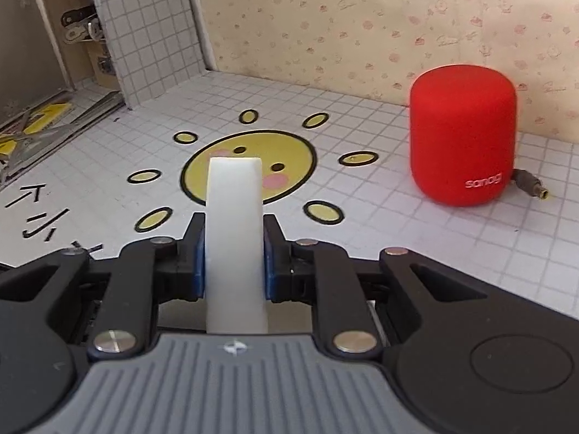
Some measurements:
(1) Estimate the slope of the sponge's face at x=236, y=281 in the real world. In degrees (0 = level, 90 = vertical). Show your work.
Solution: Normal (right, down, forward): (0.07, -0.13, -0.99)
Up: (-0.13, -0.75, -0.65)
Result: 43°
